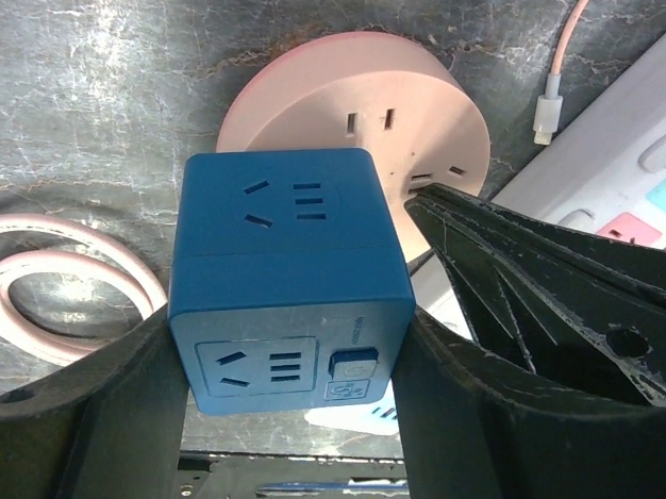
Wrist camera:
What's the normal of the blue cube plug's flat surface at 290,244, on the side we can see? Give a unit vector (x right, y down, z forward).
(0.08, -0.66, -0.75)

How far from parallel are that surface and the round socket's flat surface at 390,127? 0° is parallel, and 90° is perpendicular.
87 deg

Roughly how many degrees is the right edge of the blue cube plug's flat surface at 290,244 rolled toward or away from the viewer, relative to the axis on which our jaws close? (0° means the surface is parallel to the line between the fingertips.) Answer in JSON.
{"direction": "away", "degrees": 2}

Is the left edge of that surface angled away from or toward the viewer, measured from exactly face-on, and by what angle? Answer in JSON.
{"direction": "toward", "degrees": 1}

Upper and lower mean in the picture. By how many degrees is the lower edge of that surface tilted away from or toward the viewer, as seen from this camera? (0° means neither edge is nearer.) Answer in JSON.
{"direction": "toward", "degrees": 42}

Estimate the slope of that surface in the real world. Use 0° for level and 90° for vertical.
86 deg

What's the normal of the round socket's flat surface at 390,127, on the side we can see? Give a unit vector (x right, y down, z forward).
(0.22, 0.71, -0.67)

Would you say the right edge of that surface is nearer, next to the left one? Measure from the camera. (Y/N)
N

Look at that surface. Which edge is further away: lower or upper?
The lower edge

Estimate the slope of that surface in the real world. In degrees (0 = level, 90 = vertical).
3 deg

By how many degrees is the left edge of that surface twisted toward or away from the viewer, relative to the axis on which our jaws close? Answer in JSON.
{"direction": "toward", "degrees": 9}

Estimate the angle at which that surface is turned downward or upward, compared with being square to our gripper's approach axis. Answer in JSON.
{"direction": "up", "degrees": 5}

